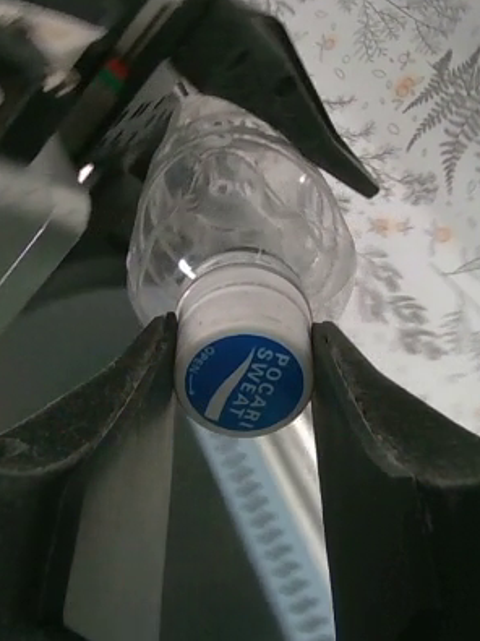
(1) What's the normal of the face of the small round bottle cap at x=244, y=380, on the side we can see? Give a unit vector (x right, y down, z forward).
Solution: (-0.02, 0.51, -0.86)
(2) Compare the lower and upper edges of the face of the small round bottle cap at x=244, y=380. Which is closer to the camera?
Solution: The upper edge.
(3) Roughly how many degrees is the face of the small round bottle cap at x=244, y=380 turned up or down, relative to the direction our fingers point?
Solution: 26 degrees up.
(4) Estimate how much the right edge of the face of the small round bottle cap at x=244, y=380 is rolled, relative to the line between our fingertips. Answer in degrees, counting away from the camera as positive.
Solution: 0
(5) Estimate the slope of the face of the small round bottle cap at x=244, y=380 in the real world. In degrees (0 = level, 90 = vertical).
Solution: 52 degrees.
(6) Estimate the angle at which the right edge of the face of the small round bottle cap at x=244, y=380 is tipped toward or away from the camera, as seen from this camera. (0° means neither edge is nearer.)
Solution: 1 degree toward the camera.
